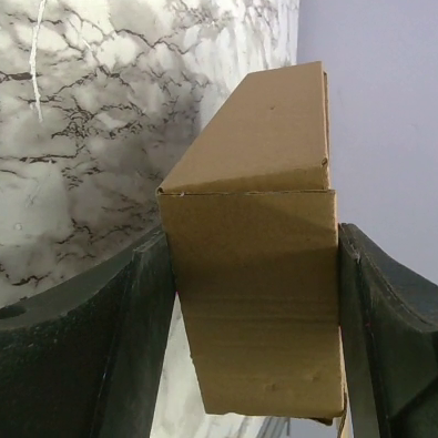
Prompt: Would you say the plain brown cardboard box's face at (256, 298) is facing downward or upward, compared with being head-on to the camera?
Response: Down.

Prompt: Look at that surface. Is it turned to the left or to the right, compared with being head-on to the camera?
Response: Left.

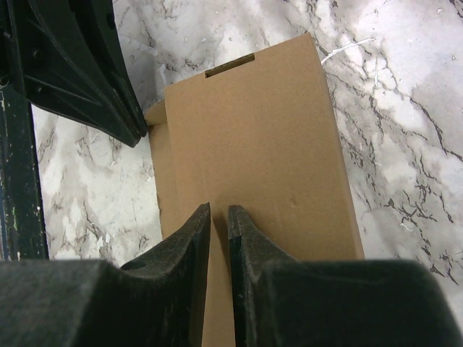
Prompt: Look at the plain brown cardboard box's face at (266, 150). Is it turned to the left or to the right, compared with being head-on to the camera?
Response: Left.

